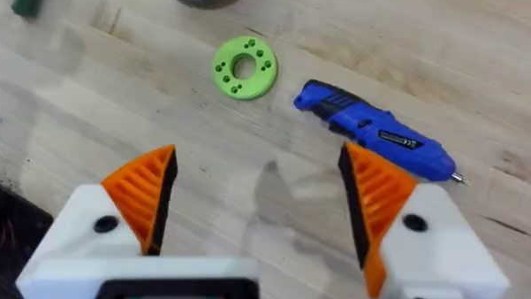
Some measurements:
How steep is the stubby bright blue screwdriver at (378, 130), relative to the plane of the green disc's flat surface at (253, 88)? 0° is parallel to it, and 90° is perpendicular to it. 2 degrees
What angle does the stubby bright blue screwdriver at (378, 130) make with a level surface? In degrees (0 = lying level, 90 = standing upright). 2 degrees
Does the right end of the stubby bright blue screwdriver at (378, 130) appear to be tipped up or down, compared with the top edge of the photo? Down
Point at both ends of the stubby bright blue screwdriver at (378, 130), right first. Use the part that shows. (467, 183) and (302, 86)
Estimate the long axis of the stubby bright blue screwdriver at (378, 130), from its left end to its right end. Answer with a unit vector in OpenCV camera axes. (0.83, 0.54, -0.16)
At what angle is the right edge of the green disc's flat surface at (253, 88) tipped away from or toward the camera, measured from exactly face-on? 10 degrees toward
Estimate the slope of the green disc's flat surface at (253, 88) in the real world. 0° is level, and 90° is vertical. 0 degrees
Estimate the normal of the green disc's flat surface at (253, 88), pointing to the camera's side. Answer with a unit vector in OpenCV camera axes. (-0.13, -0.05, -0.99)
